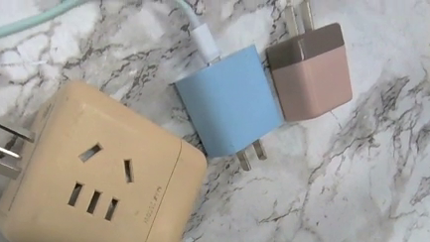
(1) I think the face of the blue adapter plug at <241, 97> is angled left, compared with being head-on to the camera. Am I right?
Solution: nope
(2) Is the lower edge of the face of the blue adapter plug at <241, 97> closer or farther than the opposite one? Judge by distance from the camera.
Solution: closer
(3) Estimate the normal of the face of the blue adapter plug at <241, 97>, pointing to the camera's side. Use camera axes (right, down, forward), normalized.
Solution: [0.53, -0.13, -0.84]
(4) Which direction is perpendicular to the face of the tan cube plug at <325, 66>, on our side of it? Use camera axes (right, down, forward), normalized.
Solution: [0.54, -0.10, -0.83]
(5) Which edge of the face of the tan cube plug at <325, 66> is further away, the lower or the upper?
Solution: upper
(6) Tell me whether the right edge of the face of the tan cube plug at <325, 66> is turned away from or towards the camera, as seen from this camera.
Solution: away
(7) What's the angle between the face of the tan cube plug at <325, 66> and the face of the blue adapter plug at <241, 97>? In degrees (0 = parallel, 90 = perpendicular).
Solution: 2°
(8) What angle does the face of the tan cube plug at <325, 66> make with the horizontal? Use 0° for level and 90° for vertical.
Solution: 2°
